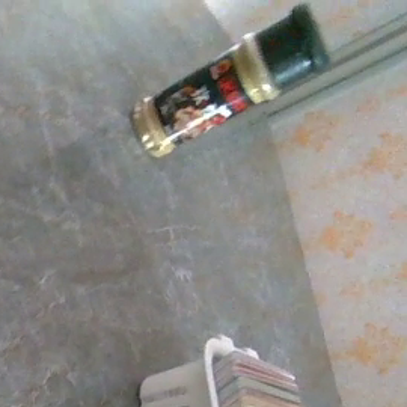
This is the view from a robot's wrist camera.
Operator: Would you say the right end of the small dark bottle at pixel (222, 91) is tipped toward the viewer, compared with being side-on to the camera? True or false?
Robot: true
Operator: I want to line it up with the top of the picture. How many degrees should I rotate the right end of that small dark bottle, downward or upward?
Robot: turn it downward by 29 deg
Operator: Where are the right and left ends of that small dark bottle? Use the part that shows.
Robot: (321, 36) and (138, 137)
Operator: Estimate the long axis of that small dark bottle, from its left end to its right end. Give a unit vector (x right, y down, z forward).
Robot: (0.89, -0.38, -0.25)
